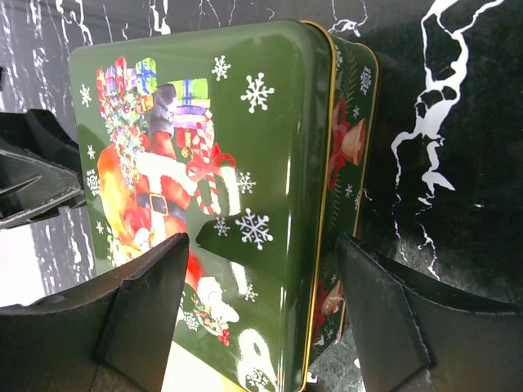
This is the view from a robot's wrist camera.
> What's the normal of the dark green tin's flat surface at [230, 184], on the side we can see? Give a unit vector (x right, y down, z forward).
[-0.58, 0.21, -0.79]
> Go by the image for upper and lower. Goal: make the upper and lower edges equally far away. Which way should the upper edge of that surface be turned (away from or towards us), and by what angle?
turn it 14° away from us
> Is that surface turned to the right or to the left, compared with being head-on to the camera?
left
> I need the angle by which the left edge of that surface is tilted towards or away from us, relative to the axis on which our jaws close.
35° away
